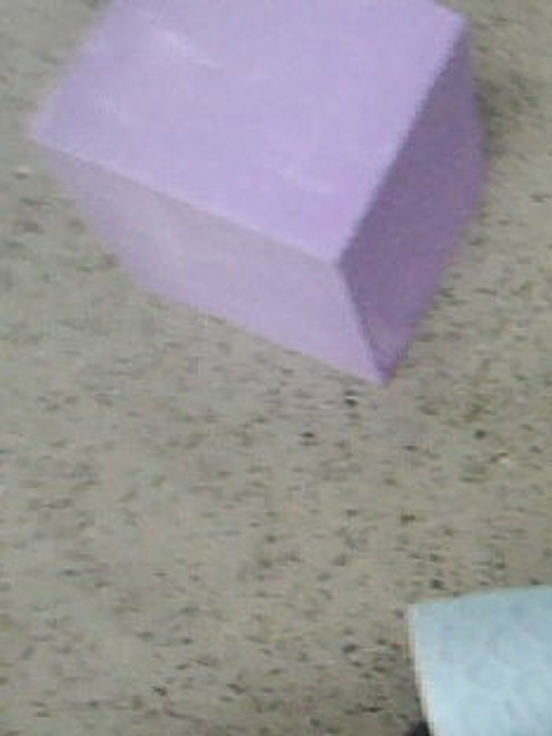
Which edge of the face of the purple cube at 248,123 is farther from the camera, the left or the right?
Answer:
the left edge
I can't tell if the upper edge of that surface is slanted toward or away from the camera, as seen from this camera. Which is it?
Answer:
away from the camera
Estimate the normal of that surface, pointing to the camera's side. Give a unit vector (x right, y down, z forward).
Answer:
[-0.20, -0.37, -0.91]
